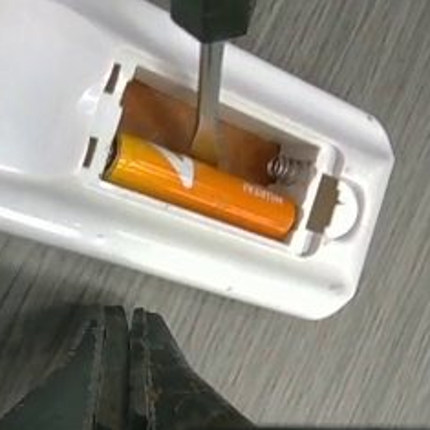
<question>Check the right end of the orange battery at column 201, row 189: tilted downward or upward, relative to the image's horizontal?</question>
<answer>down</answer>
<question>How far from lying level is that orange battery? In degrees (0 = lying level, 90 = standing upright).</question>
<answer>1°</answer>
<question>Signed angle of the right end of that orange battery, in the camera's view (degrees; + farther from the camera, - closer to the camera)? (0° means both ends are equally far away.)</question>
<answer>34</answer>
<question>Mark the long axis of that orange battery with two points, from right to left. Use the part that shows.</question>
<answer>column 295, row 222 and column 109, row 156</answer>
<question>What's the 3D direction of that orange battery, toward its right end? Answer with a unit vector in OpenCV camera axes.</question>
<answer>(0.78, 0.26, 0.57)</answer>
